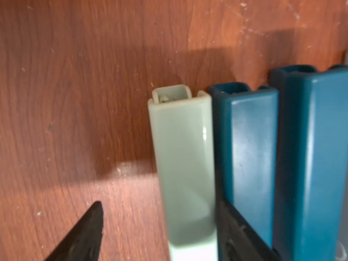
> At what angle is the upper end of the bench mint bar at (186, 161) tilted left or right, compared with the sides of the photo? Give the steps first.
Ends: upper (180, 84); lower (193, 260)
Result: 4° left
